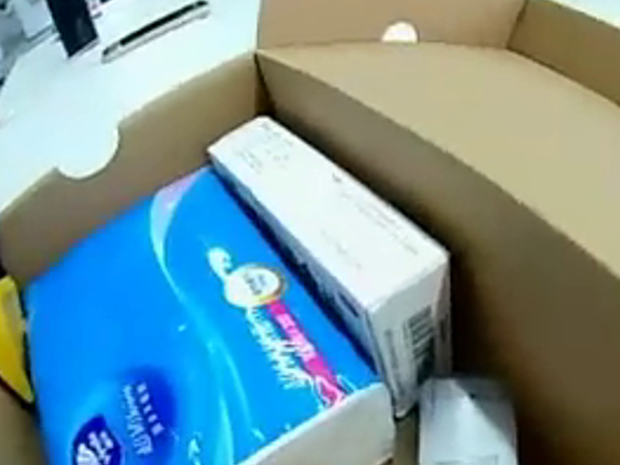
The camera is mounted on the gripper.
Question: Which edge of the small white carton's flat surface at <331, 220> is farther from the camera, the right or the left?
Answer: left

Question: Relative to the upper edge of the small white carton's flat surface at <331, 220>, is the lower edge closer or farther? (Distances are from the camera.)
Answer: closer

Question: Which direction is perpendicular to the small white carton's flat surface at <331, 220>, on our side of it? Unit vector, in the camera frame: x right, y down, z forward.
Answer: [-0.27, -0.70, -0.66]

